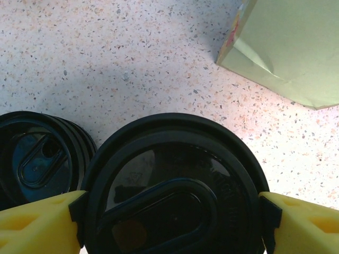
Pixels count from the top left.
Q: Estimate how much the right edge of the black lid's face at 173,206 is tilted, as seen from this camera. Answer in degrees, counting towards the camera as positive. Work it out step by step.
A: Normal (right, down, forward): (0.01, -0.02, -1.00)
Result: -2
